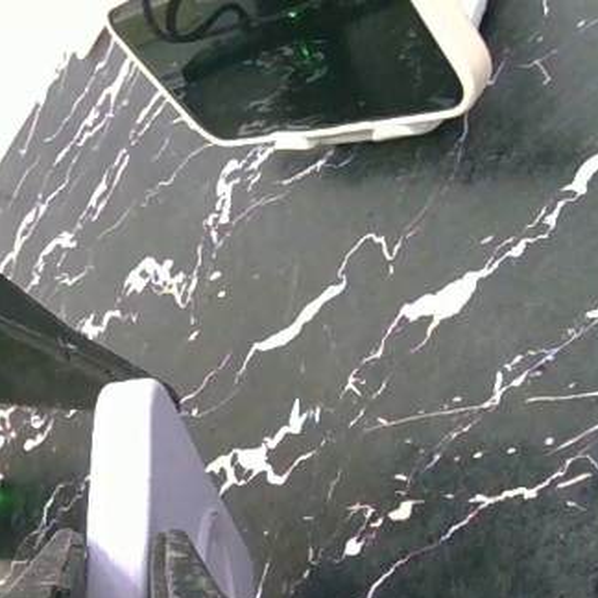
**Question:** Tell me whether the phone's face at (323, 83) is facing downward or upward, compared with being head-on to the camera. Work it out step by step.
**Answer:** Normal (right, down, forward): [-0.53, 0.79, -0.31]
Result: downward

